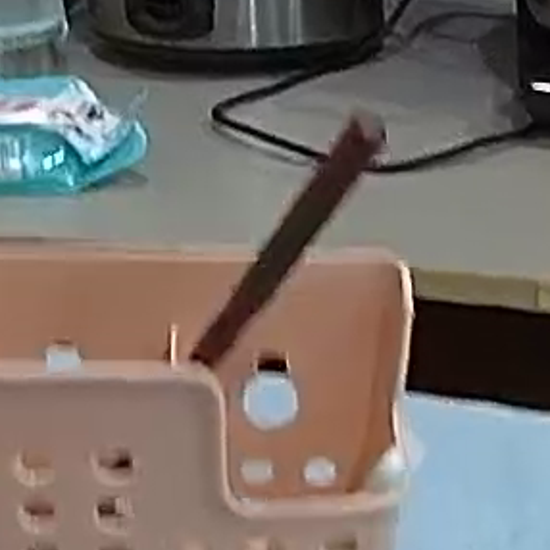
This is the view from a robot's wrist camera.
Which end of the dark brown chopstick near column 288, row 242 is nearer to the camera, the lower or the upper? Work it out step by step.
Ends: upper column 375, row 119; lower column 200, row 365
Axis, lower to upper (right, down, forward): [0.49, -0.67, -0.55]
Result: The upper end
